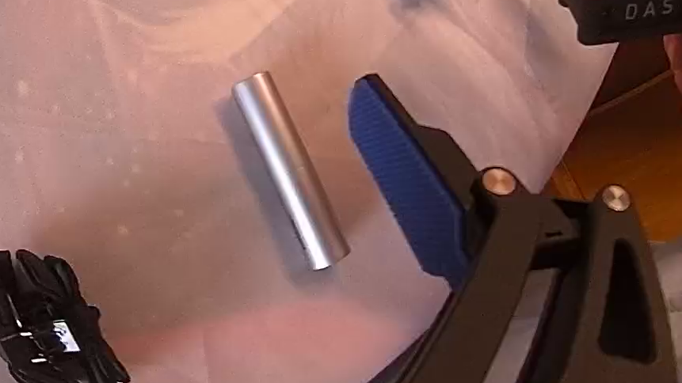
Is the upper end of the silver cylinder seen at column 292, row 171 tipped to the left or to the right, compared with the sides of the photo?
Left.
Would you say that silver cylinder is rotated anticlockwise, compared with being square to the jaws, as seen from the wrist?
Yes.
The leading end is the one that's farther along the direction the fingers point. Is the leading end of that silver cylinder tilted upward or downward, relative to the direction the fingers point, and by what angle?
44° up.
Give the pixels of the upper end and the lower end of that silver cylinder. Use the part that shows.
column 250, row 76 and column 332, row 265
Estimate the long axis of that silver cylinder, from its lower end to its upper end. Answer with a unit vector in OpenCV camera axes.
[-0.42, -0.90, -0.12]
